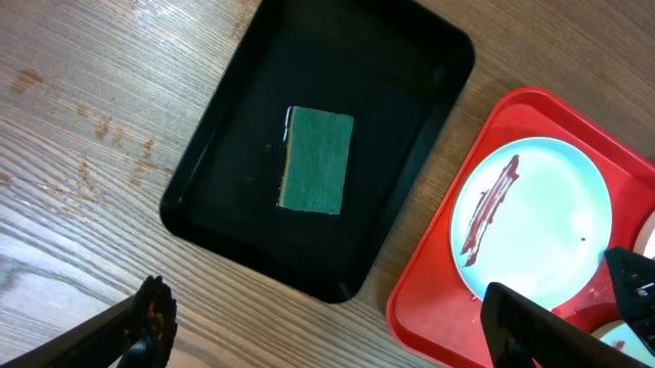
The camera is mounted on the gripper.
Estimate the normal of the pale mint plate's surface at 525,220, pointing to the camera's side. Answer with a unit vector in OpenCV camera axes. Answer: [0.13, 0.09, -0.99]
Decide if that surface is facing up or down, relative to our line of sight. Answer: down
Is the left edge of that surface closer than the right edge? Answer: yes
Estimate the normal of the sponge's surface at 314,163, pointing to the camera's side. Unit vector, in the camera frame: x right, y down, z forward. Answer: [0.14, 0.09, -0.99]
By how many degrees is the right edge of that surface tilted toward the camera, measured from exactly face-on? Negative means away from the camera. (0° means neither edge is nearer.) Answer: -6
